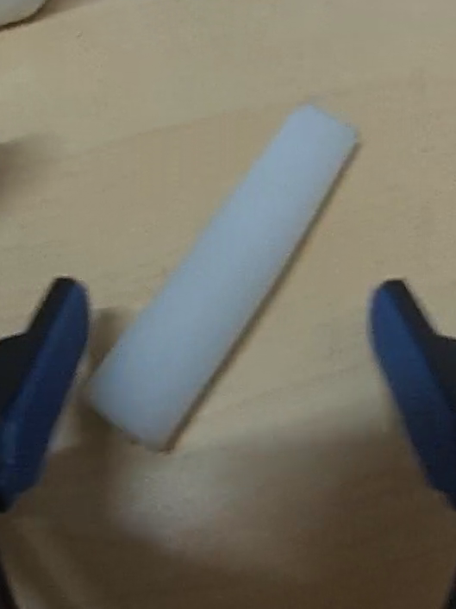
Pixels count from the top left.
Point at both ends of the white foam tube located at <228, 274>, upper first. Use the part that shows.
<331, 114> and <120, 428>
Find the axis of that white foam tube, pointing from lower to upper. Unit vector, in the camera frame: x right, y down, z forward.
[0.51, -0.78, 0.36]
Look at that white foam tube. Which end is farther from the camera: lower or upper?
The upper end
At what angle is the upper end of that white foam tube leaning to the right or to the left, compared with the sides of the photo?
34 deg to the right
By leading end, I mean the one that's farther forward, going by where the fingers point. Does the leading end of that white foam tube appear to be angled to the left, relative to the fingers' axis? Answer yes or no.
No
